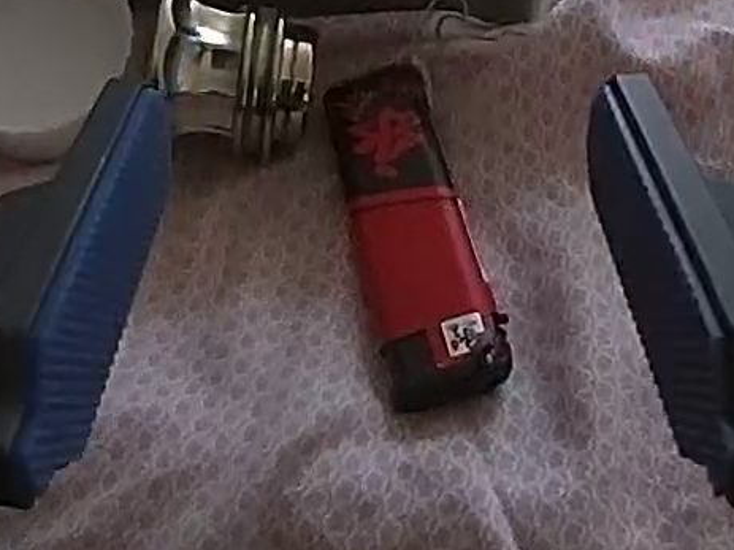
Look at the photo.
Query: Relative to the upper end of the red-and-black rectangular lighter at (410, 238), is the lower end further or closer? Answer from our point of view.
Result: closer
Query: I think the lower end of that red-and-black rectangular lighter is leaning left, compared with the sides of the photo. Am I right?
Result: no
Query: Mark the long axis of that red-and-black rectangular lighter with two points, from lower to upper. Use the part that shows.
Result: (455, 400) and (365, 73)
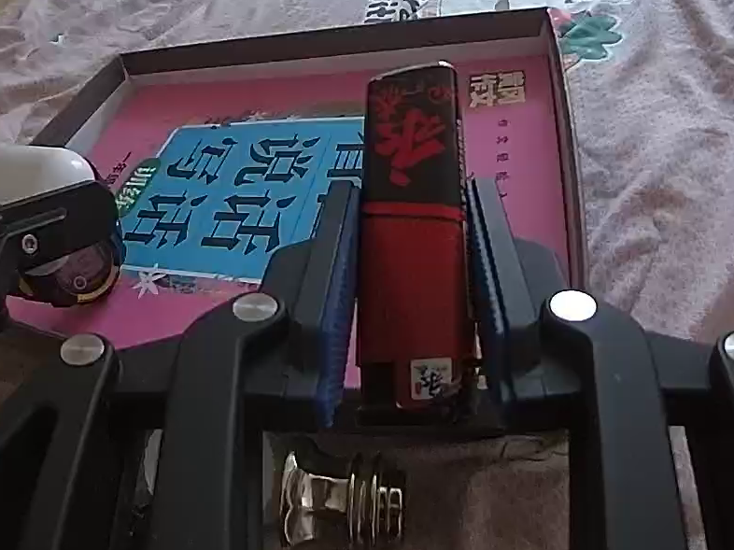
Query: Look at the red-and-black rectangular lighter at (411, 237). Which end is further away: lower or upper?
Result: upper
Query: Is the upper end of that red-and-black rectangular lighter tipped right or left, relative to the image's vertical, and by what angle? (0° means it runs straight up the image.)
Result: 1° left
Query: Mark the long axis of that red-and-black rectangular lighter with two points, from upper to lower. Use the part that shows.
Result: (408, 63) and (416, 409)
